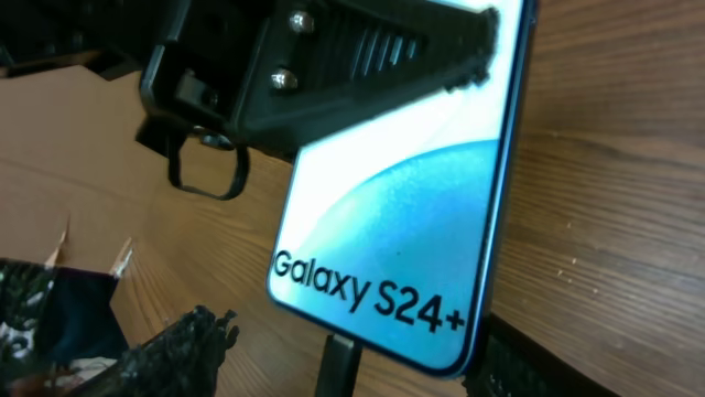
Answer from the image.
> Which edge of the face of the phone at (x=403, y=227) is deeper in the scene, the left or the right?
left
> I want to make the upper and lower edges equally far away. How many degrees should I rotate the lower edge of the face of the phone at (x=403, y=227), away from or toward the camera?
turn it away from the camera by 12 degrees
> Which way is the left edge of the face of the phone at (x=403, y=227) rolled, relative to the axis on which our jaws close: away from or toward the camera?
away
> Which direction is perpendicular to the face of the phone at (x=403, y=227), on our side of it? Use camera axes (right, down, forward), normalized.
(-0.60, -0.24, -0.76)
